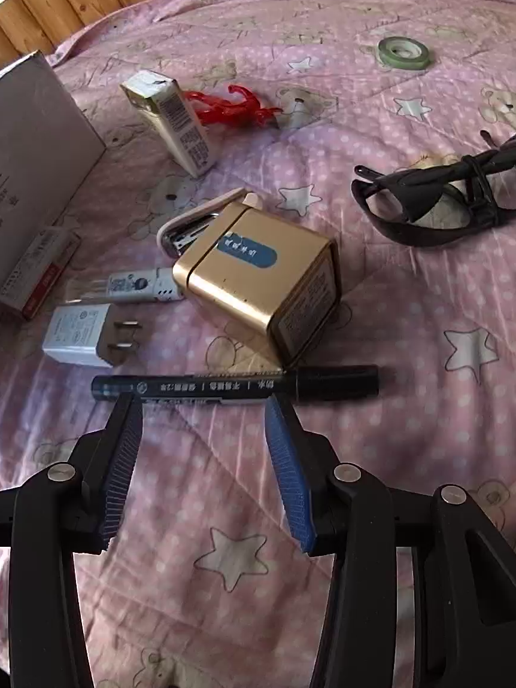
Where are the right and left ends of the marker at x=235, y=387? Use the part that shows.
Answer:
x=378, y=381 and x=91, y=386
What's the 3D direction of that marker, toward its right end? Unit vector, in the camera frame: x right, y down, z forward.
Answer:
[0.97, -0.05, -0.22]
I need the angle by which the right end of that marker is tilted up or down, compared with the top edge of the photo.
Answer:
1 deg up
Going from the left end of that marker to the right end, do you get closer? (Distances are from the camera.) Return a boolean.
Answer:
True
